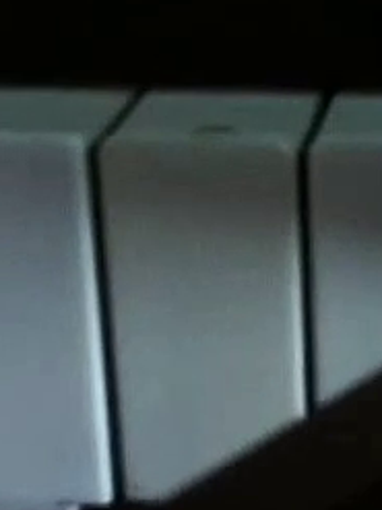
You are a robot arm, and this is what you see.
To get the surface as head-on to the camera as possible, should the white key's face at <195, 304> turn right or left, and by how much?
Turn it 13 deg right.

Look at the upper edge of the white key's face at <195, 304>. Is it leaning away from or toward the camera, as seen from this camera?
Toward.

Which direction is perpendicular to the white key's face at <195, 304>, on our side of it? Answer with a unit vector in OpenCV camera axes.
(-0.21, 0.41, -0.89)

